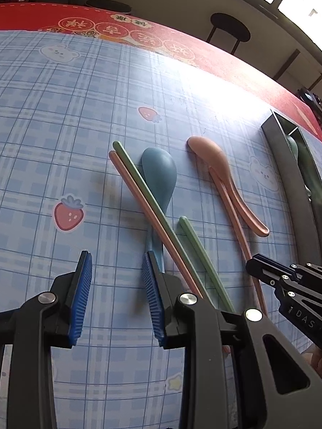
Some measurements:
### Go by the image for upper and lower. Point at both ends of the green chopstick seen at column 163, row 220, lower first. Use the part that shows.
column 208, row 300 and column 114, row 141

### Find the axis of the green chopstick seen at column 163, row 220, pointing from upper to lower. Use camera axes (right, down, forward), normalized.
[0.52, 0.86, -0.02]

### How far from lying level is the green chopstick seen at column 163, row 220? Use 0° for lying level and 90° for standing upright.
4 deg

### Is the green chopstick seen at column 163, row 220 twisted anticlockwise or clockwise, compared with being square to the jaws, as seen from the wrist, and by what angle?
anticlockwise by 33 deg

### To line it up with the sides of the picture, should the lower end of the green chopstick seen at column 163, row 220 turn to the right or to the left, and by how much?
turn it to the left by 31 deg

